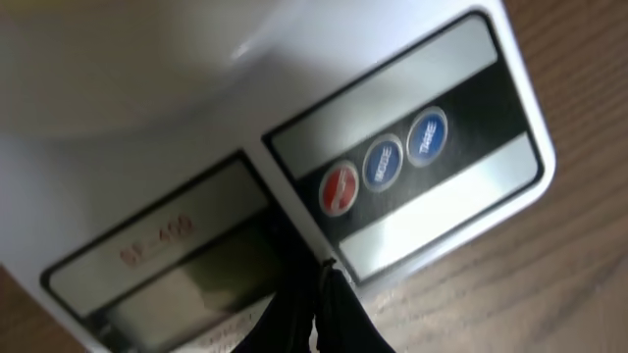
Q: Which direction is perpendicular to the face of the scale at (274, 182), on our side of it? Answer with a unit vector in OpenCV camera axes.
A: [0.10, 0.24, -0.96]
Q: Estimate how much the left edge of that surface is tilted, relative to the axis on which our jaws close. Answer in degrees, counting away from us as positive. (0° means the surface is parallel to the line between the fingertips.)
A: -6
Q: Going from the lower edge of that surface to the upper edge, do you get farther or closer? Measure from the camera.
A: closer
